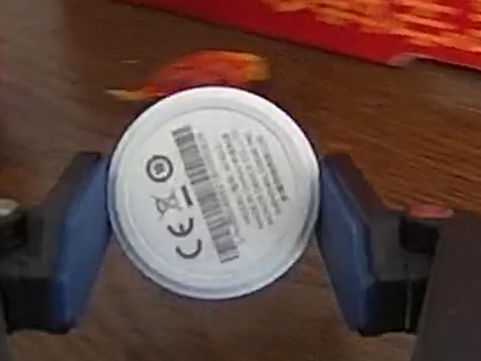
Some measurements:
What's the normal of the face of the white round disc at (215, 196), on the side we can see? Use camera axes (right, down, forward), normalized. (-0.07, -0.03, -1.00)
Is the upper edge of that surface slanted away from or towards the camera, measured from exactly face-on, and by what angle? away by 1 degree
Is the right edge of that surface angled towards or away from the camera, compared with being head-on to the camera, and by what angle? towards by 6 degrees
